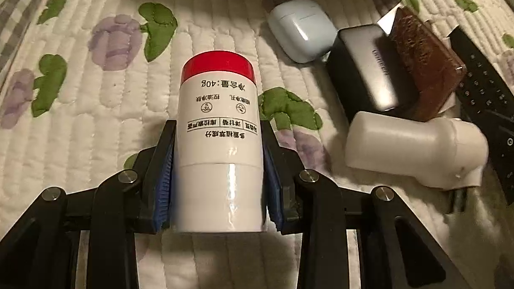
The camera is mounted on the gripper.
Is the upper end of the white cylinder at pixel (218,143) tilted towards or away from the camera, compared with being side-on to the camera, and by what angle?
25 deg away
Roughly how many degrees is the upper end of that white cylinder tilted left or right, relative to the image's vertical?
2 deg right
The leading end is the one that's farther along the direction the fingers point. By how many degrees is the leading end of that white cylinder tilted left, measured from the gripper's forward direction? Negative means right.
-2
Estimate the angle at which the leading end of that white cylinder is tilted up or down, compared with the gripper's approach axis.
35 deg up
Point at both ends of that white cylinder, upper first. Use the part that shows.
(220,50) and (215,234)
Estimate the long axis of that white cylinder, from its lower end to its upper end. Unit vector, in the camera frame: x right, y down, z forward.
x=-0.05, y=-0.93, z=0.37
